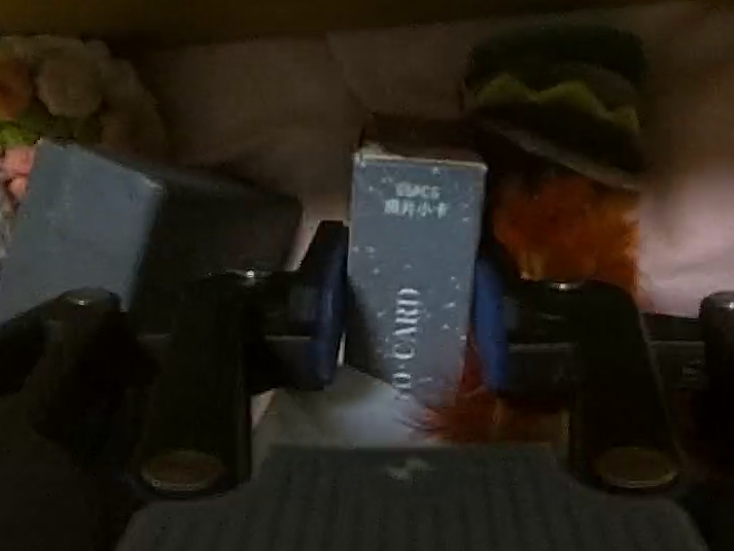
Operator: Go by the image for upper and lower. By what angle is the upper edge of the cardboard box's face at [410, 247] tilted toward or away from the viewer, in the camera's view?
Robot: 11° toward
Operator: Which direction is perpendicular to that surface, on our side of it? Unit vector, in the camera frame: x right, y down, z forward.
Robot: x=-0.16, y=0.22, z=-0.96
